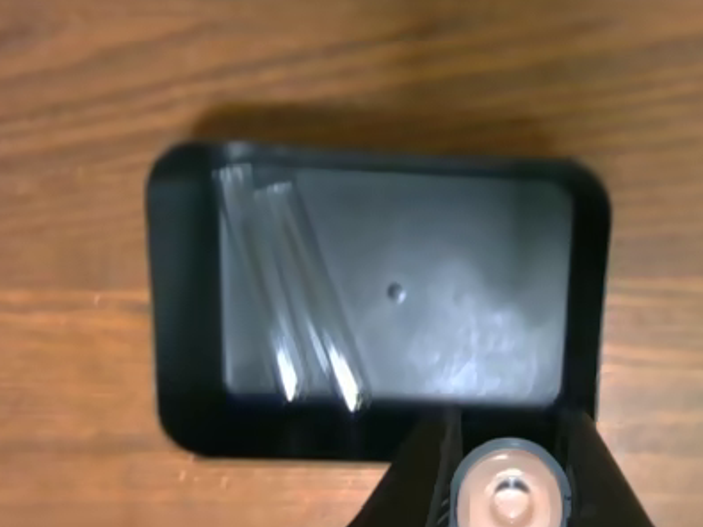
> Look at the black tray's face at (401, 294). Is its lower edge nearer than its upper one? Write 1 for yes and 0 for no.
0
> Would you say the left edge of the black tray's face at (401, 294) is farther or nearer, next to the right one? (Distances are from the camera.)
Farther.
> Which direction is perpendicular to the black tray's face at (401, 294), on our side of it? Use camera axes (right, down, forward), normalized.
[-0.22, 0.12, -0.97]
